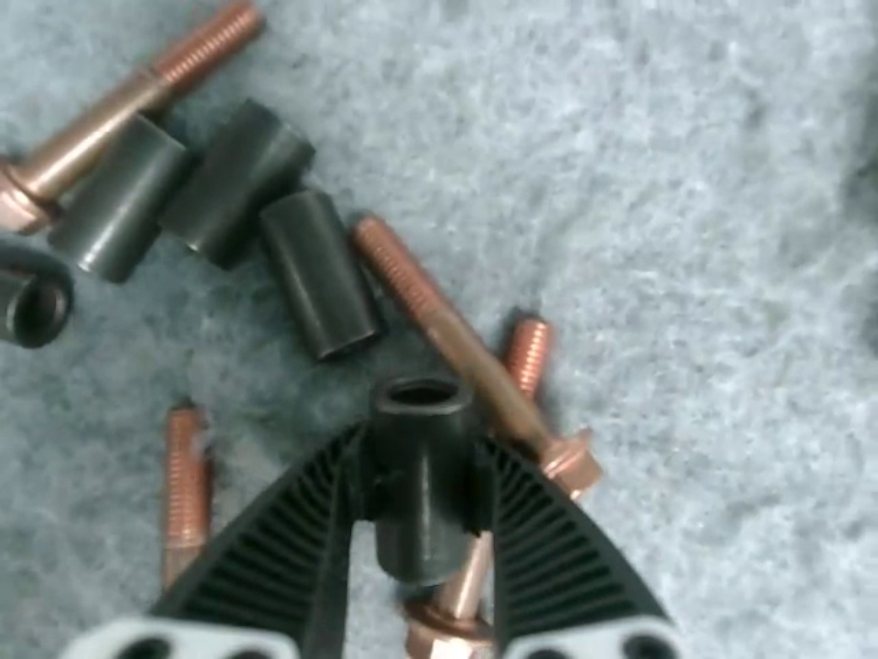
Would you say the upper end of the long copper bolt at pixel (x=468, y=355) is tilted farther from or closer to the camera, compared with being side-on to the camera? farther from the camera
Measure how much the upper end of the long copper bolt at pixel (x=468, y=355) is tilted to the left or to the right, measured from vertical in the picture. to the left by 39°
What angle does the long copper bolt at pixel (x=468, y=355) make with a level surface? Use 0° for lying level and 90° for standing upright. 7°
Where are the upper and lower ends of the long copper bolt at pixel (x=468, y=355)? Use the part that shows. (x=359, y=220) and (x=581, y=493)
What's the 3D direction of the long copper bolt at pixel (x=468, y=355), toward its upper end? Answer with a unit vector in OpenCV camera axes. (-0.61, -0.76, 0.22)
